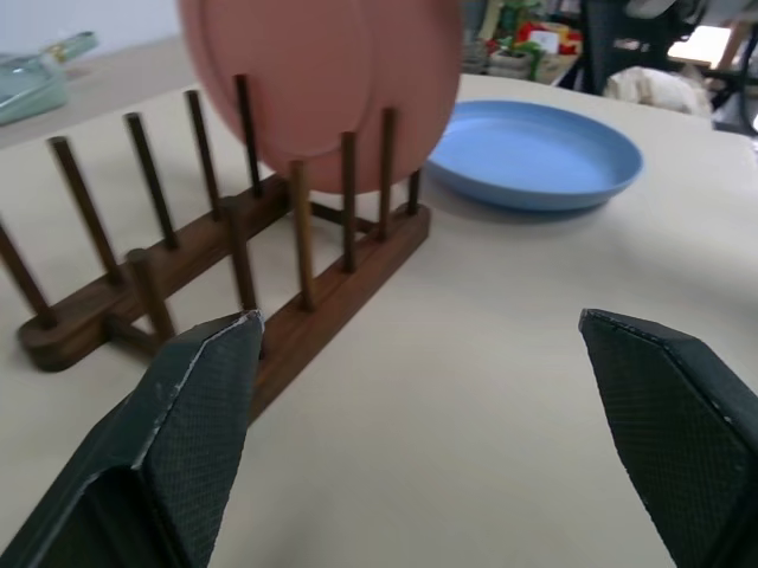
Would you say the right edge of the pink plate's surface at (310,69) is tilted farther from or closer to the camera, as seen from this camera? closer to the camera
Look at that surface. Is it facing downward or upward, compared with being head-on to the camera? downward
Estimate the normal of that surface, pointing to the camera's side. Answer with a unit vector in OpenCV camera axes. x=-0.49, y=0.53, z=-0.69
